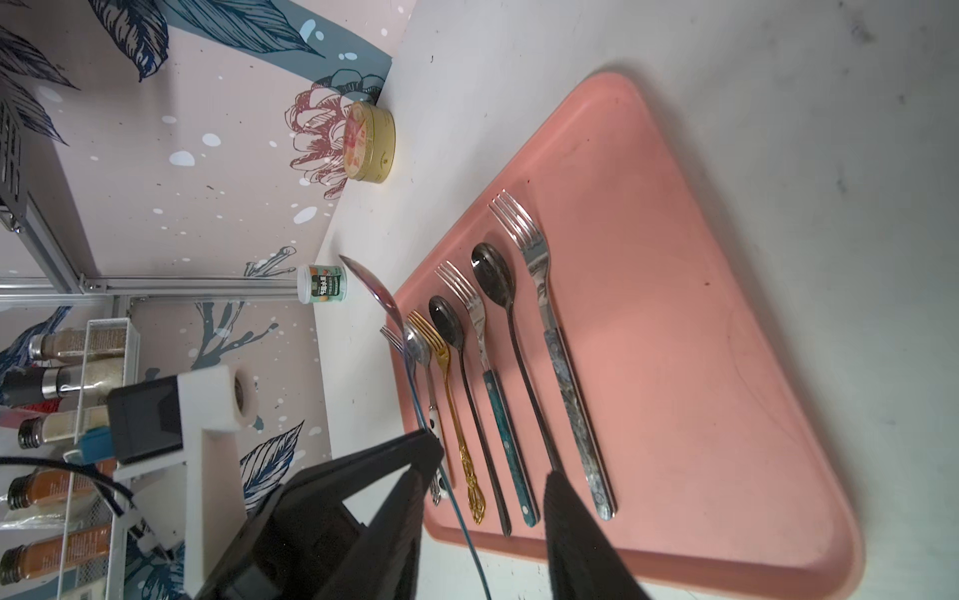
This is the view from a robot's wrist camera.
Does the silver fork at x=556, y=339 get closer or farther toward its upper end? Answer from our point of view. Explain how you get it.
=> Ends: upper x=513, y=185; lower x=607, y=519
Axis, lower to upper (right, down, forward): [-0.22, -0.92, 0.31]
Result: Farther
